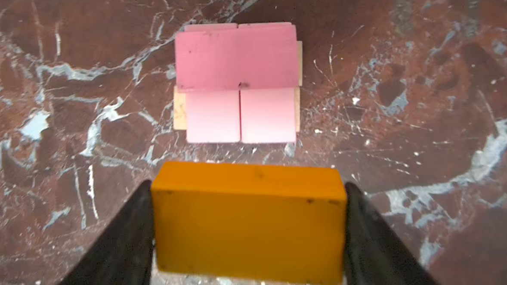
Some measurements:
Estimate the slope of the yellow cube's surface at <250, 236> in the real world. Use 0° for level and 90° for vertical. 7 degrees.
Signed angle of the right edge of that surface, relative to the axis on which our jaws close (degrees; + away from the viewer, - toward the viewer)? -6
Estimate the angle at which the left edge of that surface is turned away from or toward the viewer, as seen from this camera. Away from the viewer by 5 degrees.
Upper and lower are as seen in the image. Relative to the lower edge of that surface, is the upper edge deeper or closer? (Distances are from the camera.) Closer.
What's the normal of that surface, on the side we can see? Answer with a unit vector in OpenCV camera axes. (-0.06, 0.42, -0.91)
